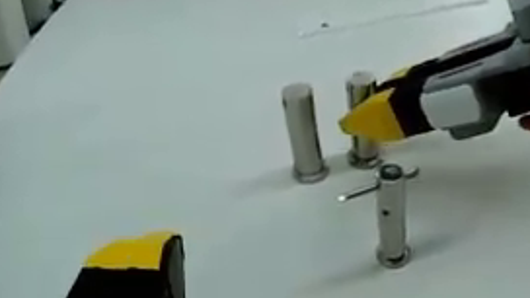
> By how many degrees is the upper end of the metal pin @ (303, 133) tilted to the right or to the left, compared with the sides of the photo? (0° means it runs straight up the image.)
Left by 9°
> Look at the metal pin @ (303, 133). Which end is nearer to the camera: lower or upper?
Upper
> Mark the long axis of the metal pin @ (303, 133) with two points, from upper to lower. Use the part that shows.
(295, 84) and (311, 182)
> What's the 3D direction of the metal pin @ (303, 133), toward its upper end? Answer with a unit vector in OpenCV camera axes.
(-0.18, -0.81, -0.56)
